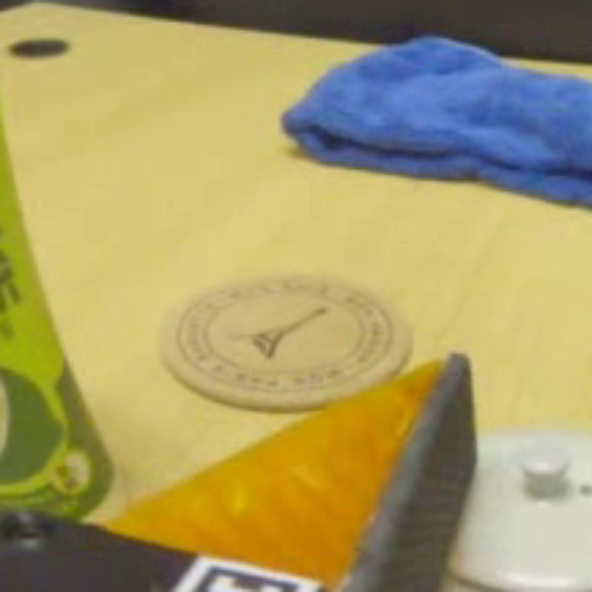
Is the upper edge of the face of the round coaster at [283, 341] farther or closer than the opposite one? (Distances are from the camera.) Farther
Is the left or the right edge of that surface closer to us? Right
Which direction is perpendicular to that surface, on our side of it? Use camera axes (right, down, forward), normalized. (-0.08, -0.85, -0.53)
